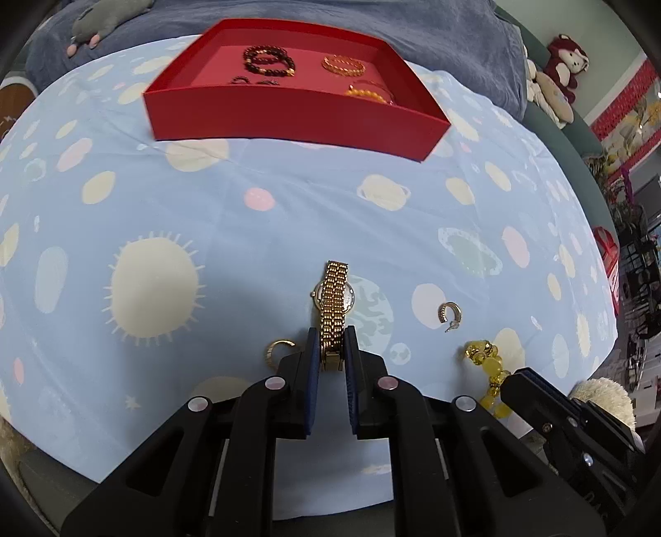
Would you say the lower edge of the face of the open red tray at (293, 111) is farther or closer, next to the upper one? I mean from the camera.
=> farther
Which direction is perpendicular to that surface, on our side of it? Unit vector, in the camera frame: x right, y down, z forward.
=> x=0.08, y=0.93, z=-0.36
